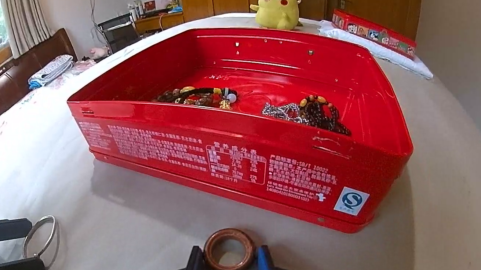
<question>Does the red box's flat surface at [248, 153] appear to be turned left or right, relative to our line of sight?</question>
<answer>left</answer>
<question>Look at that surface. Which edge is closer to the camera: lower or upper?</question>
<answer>upper</answer>
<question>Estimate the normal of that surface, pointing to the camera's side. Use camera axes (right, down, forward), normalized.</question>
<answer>(-0.35, 0.55, -0.76)</answer>
